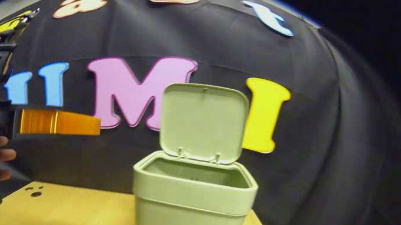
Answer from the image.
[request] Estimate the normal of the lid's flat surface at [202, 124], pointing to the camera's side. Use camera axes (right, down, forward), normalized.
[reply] (-0.08, 0.01, -1.00)
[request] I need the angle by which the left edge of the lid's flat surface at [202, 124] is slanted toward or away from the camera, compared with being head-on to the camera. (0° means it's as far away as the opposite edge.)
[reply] Away by 4°
